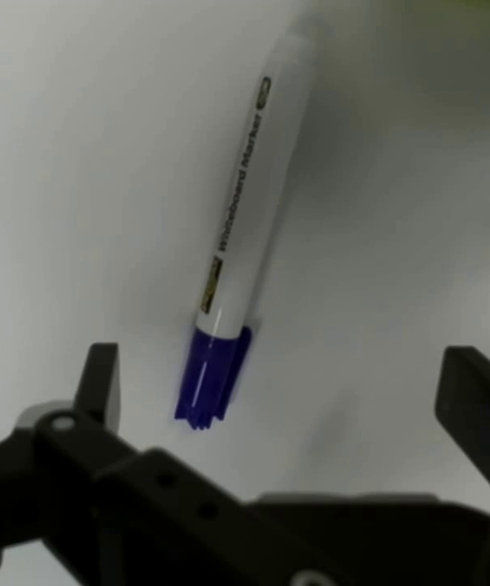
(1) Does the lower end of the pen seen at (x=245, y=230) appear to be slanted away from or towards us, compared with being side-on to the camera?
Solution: away
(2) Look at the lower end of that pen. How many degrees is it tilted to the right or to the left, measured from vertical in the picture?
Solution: 14° left
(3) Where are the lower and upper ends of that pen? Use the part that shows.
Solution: (x=195, y=429) and (x=302, y=10)
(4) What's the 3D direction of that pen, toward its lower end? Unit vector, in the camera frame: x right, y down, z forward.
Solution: x=-0.24, y=0.91, z=0.33
